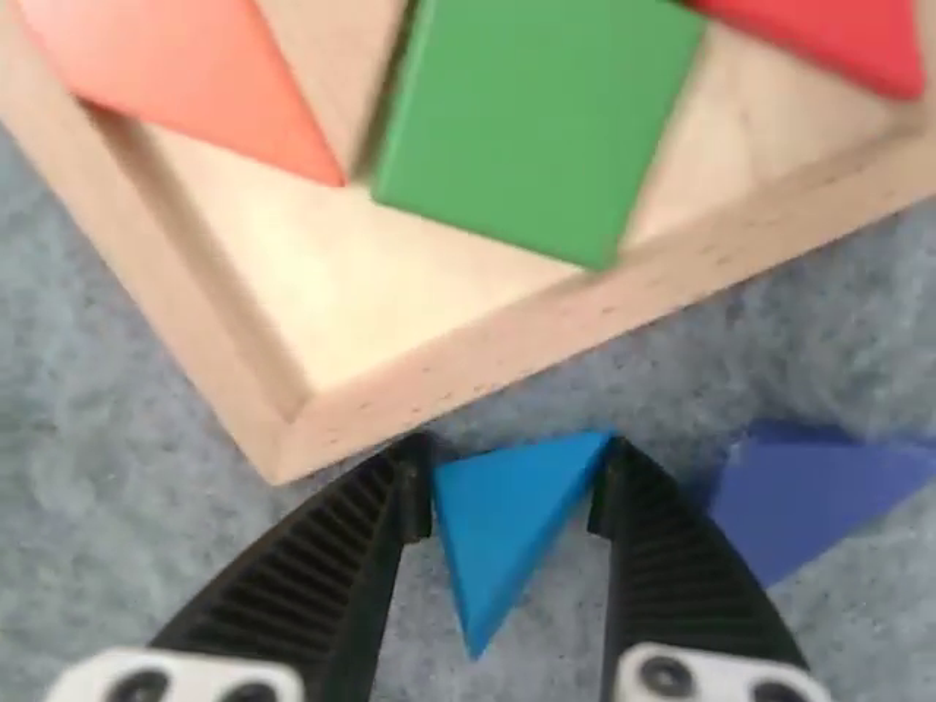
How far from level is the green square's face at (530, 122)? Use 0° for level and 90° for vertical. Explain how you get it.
Normal (right, down, forward): [0.09, 0.35, -0.93]
Up: [0.08, 0.38, -0.92]
Result: 2 degrees
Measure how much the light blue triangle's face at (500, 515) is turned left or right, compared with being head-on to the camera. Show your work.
Normal (right, down, forward): [-0.08, -0.52, -0.85]
Result: left by 2 degrees
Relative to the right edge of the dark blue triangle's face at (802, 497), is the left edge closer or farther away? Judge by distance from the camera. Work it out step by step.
Normal (right, down, forward): [0.10, 0.41, -0.91]
Result: closer
